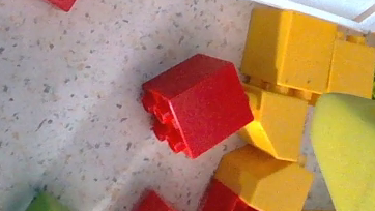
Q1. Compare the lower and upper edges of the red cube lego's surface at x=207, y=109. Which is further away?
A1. the lower edge

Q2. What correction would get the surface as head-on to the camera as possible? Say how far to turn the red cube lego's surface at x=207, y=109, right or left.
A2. turn it left by 32°

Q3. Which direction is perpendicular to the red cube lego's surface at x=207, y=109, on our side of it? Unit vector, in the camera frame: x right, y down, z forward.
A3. x=0.48, y=0.22, z=-0.85

